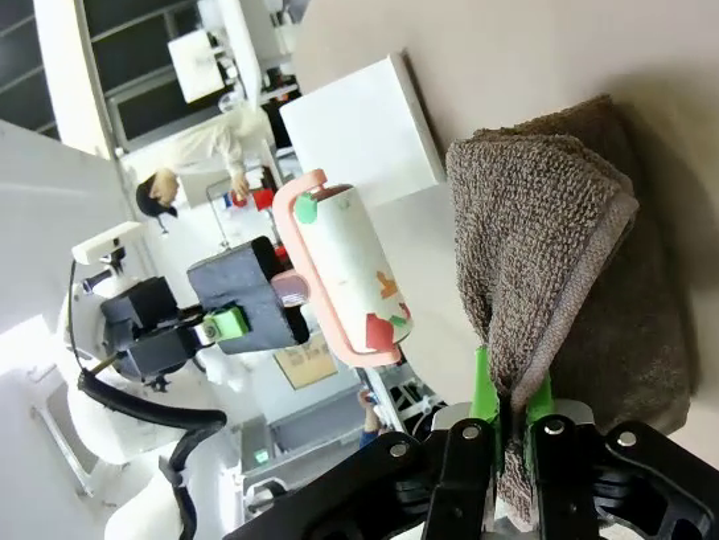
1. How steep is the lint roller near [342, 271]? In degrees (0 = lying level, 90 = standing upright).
3 degrees
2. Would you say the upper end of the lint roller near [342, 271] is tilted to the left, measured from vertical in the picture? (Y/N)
Y
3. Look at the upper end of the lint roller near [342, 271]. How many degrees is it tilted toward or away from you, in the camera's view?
5 degrees toward
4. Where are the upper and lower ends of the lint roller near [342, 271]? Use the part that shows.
[298, 177] and [389, 364]
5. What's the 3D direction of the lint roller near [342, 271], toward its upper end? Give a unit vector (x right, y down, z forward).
x=-0.43, y=-0.90, z=-0.09
